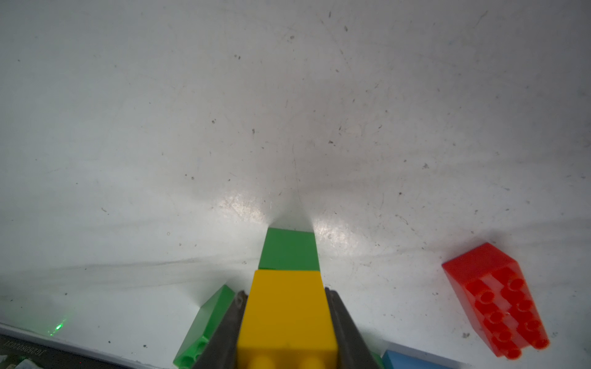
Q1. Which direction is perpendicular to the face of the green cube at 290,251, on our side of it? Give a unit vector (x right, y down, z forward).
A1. (0.13, -0.90, -0.41)

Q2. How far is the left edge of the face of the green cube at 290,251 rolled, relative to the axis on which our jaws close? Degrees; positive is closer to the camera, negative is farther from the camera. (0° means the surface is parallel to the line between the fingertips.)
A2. 6

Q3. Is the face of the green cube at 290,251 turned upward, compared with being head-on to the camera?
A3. Yes.

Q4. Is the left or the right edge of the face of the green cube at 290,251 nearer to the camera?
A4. Left.

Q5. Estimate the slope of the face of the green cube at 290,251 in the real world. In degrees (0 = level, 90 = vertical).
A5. 82 degrees.

